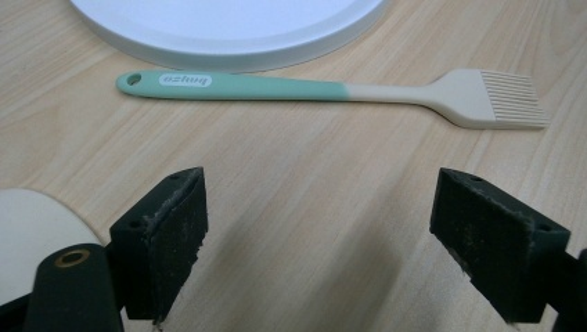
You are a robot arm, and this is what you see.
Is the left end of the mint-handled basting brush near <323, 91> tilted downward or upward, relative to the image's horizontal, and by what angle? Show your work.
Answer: Ends: left <117, 82>; right <553, 102>
Result: 3 deg up
